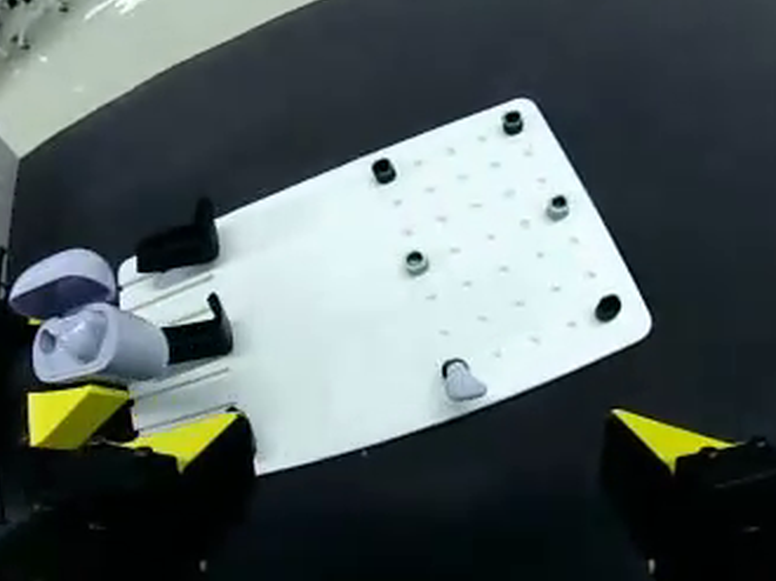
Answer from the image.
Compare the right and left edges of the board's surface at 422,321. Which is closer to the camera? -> Right.
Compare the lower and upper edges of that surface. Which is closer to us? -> Lower.
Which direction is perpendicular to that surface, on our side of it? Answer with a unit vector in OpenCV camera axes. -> [-0.24, -0.32, -0.92]
